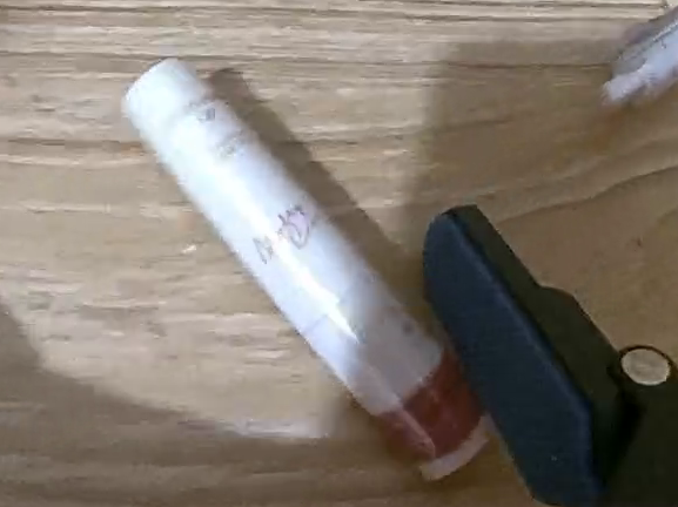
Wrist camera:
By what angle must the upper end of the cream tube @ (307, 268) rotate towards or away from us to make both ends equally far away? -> turn it 1° away from us
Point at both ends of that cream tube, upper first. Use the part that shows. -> (145, 73) and (470, 457)
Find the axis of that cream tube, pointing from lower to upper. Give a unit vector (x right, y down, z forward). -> (-0.65, -0.76, -0.02)
